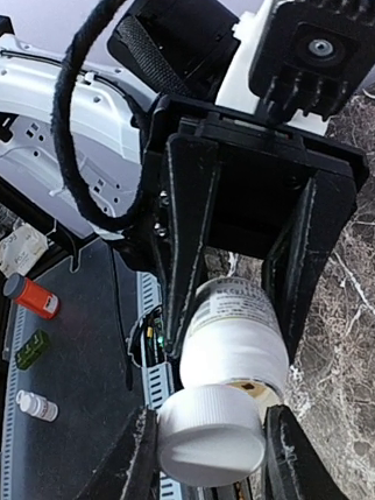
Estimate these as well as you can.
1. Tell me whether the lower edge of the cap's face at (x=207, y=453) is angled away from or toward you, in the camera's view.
away from me
